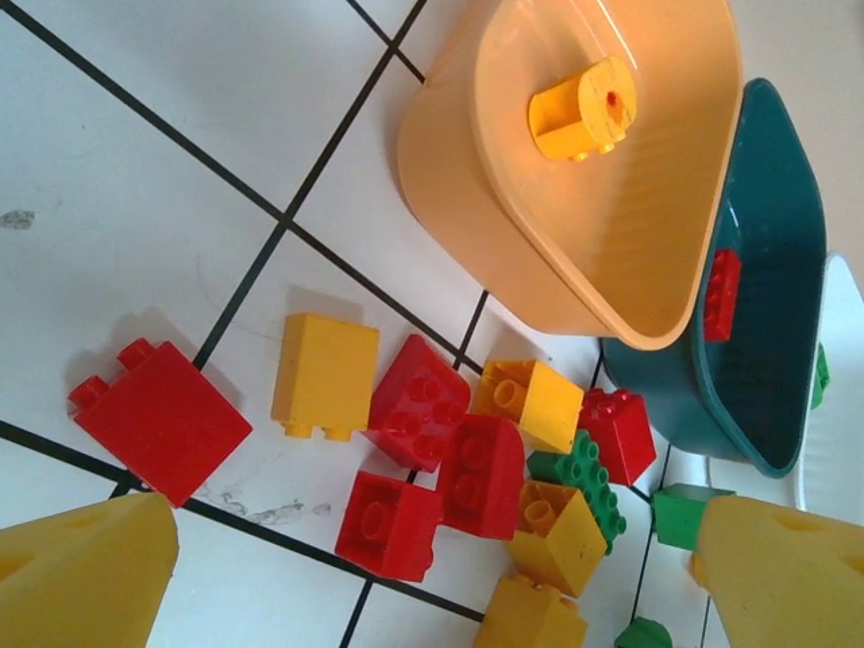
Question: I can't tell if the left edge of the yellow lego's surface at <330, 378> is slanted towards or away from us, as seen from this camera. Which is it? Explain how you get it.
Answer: Normal (right, down, forward): x=0.62, y=-0.07, z=-0.78
Result: Towards us.

